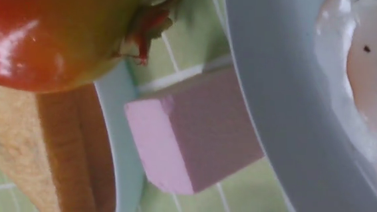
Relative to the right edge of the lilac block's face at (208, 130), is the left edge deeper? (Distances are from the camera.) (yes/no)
No.
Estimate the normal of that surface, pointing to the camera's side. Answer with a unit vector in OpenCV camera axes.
(0.45, -0.02, -0.89)
